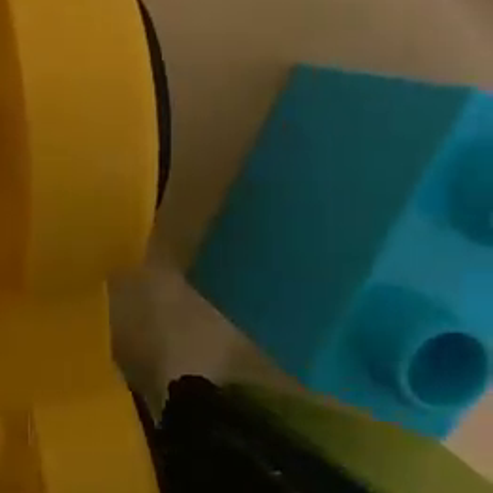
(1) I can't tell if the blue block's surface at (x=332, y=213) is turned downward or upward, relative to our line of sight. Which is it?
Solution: Up
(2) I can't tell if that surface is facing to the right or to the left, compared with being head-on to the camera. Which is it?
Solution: Left
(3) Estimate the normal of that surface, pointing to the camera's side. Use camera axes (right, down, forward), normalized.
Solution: x=-0.73, y=-0.33, z=-0.60
